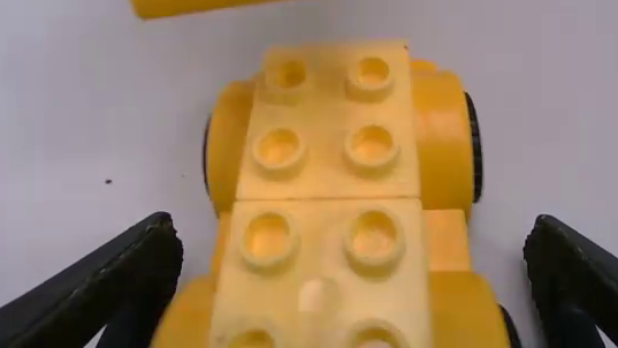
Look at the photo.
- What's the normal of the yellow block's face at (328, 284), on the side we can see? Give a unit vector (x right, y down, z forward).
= (-0.11, -0.50, -0.86)
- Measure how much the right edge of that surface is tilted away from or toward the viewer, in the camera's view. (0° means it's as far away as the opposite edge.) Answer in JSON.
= {"direction": "toward", "degrees": 5}
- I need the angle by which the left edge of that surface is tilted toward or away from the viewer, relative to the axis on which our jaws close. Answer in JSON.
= {"direction": "away", "degrees": 2}
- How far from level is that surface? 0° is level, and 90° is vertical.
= 3 deg.
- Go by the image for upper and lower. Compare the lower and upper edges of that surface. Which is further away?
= The upper edge.
